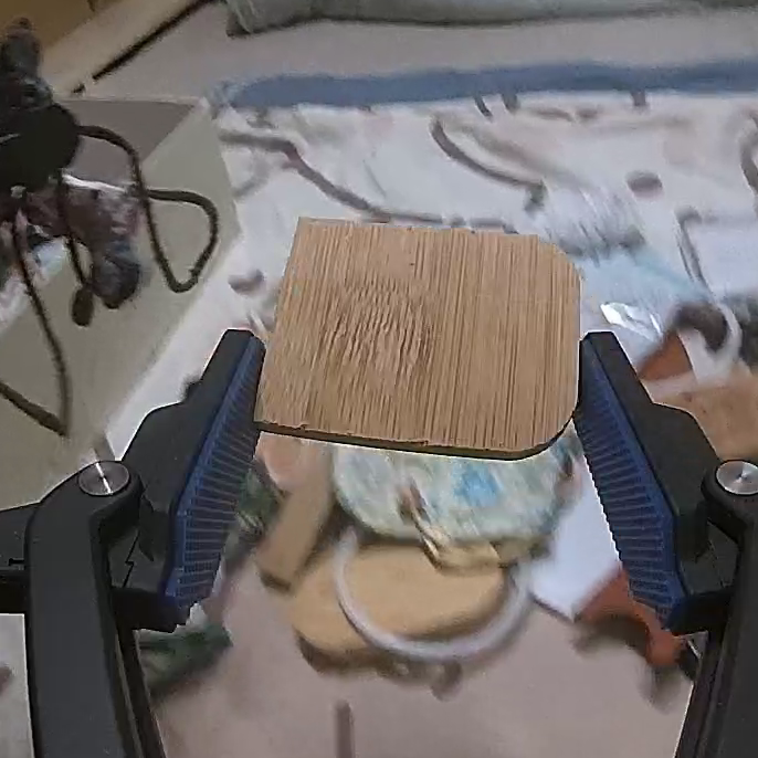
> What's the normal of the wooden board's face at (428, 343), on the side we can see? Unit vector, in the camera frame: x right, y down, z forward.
[-0.14, -0.30, -0.94]
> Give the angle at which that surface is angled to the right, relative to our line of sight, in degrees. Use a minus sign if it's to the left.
-4
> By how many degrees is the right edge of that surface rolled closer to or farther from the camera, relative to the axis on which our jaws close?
closer by 5 degrees
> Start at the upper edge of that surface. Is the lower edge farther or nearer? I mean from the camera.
nearer
